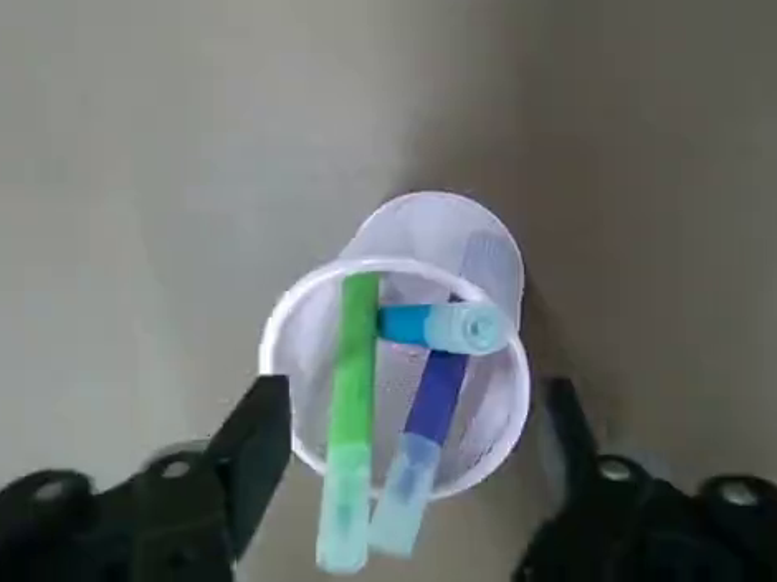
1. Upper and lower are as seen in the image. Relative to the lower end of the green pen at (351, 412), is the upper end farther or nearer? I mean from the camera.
Farther.
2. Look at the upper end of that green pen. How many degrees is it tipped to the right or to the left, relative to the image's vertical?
5° right.
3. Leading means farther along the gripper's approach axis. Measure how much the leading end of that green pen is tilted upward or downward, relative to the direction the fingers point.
39° up.
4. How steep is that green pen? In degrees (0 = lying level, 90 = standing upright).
58°.
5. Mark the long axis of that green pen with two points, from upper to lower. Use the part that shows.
(363, 272) and (339, 572)
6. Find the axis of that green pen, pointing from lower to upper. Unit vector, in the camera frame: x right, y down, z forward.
(0.03, -0.81, 0.58)
